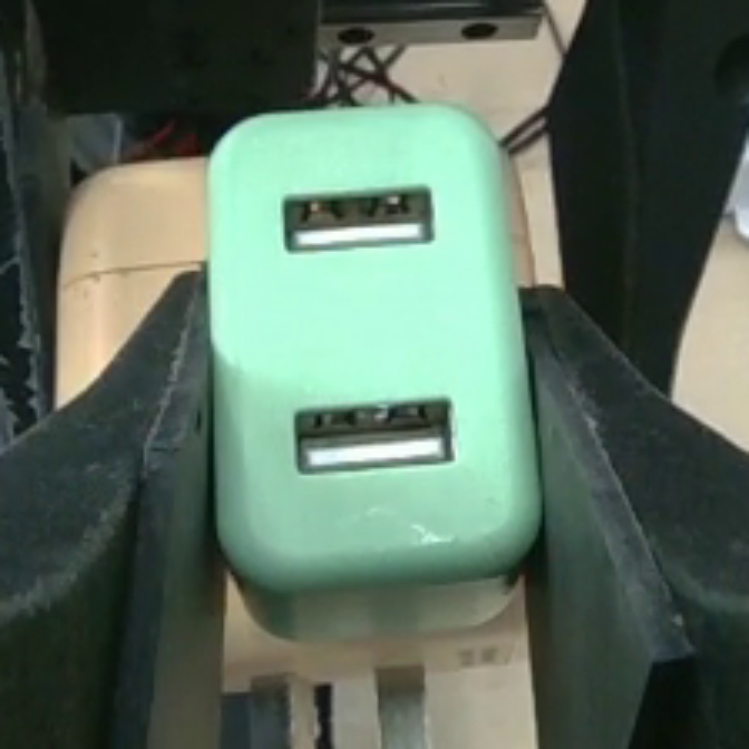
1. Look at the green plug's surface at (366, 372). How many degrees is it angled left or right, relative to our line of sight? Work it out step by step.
Normal (right, down, forward): [-0.05, -0.27, -0.96]
Result: Left by 3 degrees.
